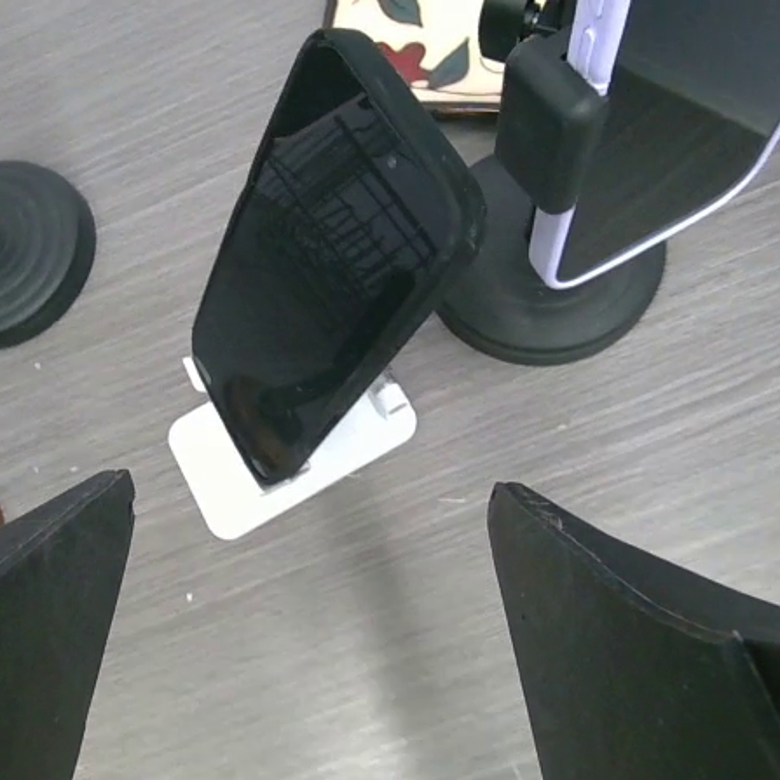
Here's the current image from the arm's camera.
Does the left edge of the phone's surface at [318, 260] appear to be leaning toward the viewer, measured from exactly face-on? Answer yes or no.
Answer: no
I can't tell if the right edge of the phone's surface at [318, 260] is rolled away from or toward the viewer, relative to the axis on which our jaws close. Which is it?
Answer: toward
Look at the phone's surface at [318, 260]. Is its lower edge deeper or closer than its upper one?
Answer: deeper
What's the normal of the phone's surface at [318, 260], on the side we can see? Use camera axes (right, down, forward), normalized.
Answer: (-0.71, 0.27, -0.65)
